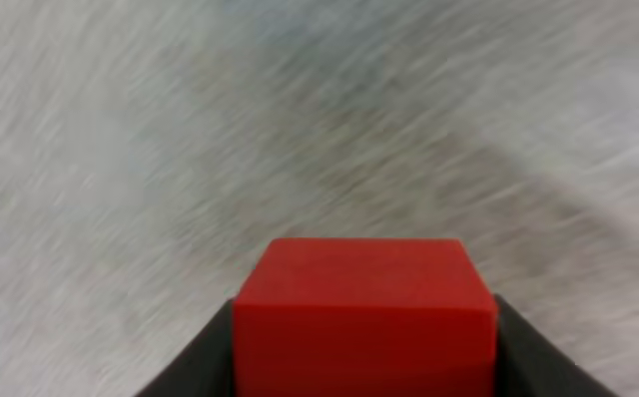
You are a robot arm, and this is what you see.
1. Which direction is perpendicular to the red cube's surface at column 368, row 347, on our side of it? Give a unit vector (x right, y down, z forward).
[0.00, 0.13, -0.99]
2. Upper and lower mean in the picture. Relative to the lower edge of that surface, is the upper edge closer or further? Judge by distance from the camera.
Closer.
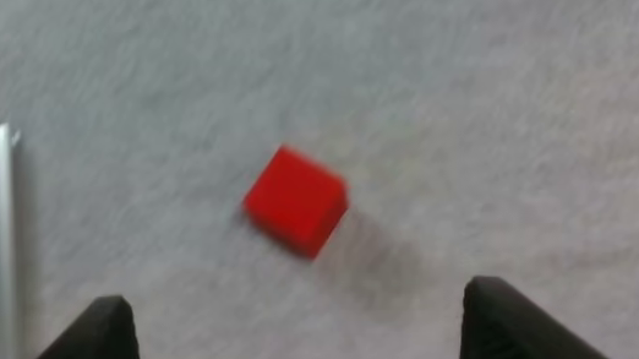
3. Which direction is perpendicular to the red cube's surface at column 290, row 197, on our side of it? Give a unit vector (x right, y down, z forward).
[-0.16, -0.34, -0.93]
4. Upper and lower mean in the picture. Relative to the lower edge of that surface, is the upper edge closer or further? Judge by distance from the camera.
Further.
